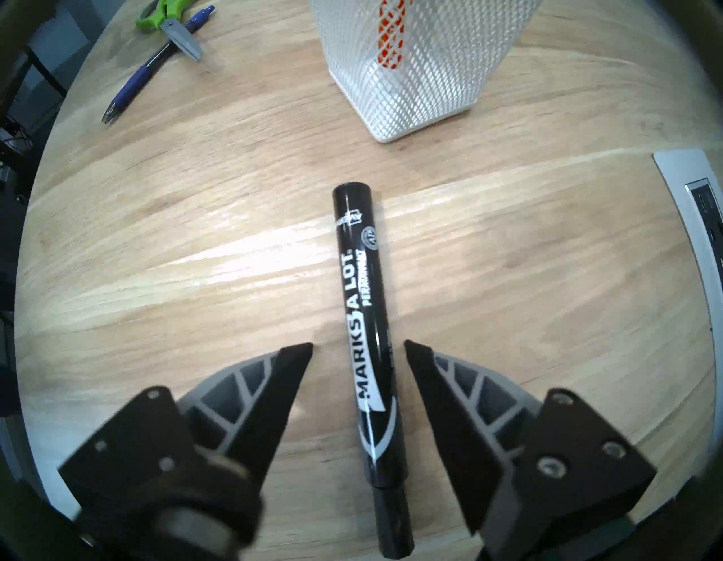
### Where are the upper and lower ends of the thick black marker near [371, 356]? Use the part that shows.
[349, 182] and [396, 559]

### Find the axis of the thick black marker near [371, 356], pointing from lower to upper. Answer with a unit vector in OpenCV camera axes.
(-0.12, -0.97, 0.20)

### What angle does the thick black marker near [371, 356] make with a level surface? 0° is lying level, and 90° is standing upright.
1°.

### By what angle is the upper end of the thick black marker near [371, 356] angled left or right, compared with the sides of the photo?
Left by 7°.

